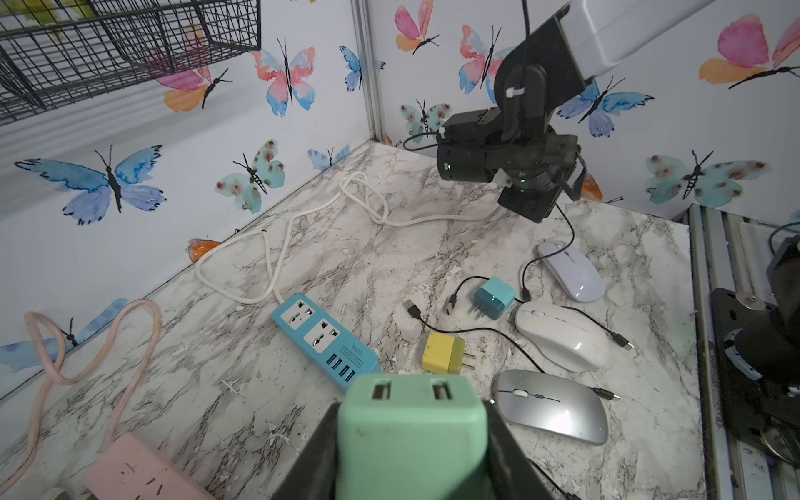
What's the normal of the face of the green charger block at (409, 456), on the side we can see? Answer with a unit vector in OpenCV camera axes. (0.01, 0.04, -1.00)
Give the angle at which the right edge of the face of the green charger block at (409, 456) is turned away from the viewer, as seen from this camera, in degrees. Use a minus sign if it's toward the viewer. 3
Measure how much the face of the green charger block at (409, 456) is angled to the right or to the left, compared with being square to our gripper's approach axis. To the right by 2°
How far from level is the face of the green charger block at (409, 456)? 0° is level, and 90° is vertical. 48°
